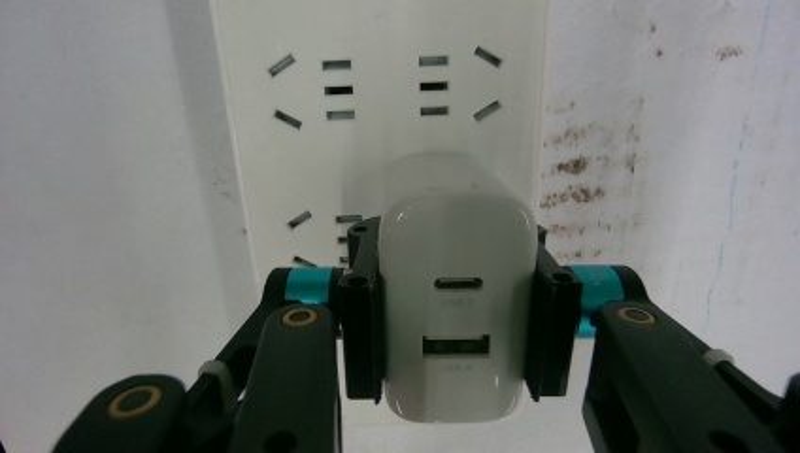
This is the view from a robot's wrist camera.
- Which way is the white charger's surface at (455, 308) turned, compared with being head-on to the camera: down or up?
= down
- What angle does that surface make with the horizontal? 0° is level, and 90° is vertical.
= 3°
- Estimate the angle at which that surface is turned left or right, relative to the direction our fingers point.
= 0°
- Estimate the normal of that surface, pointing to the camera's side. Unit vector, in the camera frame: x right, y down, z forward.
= x=0.00, y=0.25, z=-0.97
